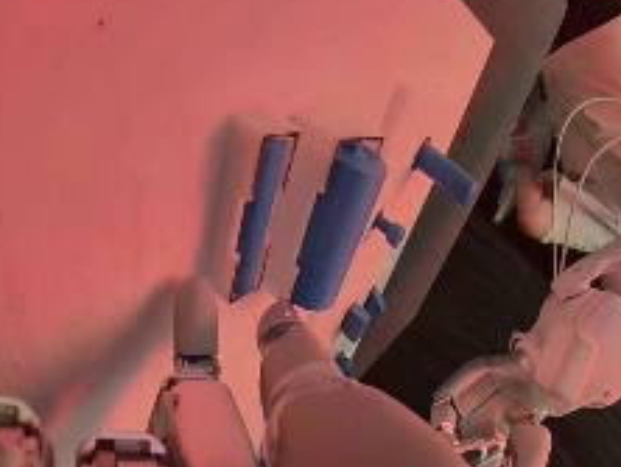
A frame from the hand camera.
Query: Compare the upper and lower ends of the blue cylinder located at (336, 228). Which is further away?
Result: lower
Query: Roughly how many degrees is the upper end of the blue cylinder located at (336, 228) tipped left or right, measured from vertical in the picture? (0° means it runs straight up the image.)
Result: 21° right
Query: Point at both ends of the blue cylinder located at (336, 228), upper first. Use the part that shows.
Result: (367, 146) and (305, 308)
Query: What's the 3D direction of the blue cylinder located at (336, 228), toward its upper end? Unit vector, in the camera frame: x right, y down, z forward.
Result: (0.35, -0.81, -0.48)
